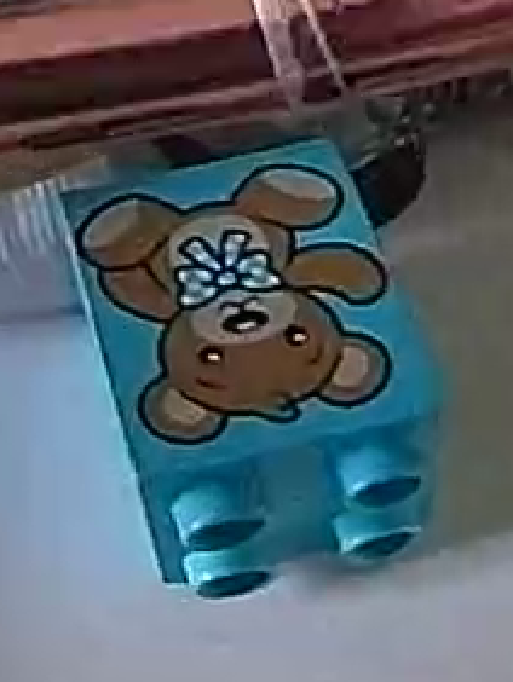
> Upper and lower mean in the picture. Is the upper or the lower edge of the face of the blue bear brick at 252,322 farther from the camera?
Upper.
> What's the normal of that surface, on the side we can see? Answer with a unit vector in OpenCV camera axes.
(-0.03, -0.48, -0.87)
